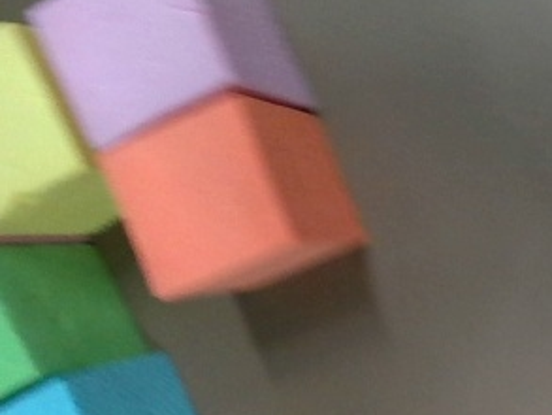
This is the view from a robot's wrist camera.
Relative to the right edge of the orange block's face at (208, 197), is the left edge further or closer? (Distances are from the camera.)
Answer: Further.
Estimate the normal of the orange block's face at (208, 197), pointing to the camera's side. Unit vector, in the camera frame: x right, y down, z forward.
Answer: [-0.51, -0.03, -0.86]
